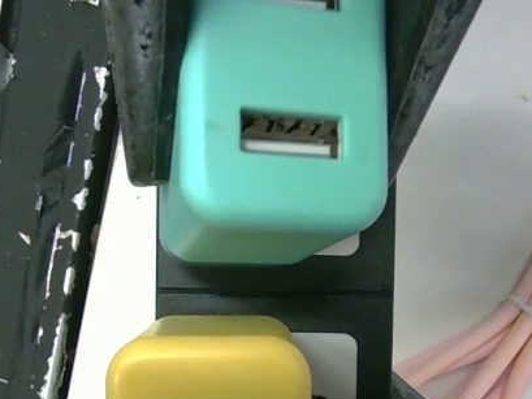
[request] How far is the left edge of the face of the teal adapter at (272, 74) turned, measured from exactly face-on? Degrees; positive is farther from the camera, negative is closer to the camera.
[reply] -12
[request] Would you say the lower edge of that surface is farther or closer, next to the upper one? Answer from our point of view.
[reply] closer
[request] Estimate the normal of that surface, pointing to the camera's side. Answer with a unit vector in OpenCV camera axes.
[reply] [0.19, -0.19, -0.96]
